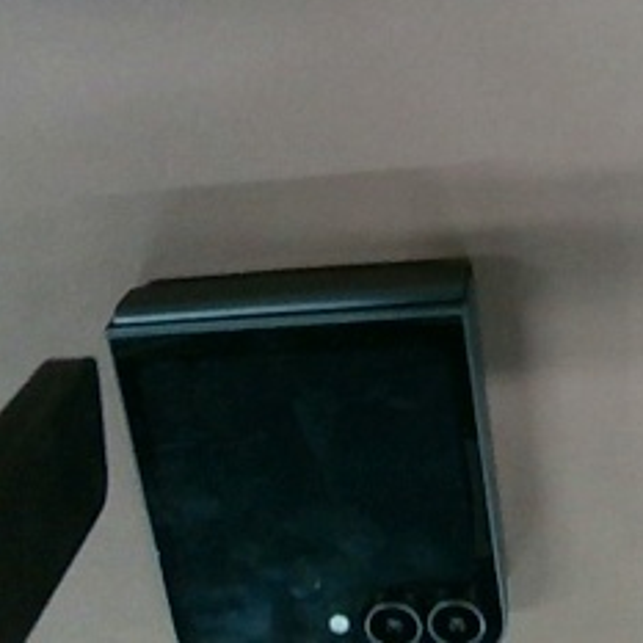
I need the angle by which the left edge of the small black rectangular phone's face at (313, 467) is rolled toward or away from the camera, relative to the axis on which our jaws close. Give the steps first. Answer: Normal (right, down, forward): x=-0.16, y=0.51, z=-0.85
Line between the fingertips: x=0.99, y=0.01, z=-0.14
Result: 2° away
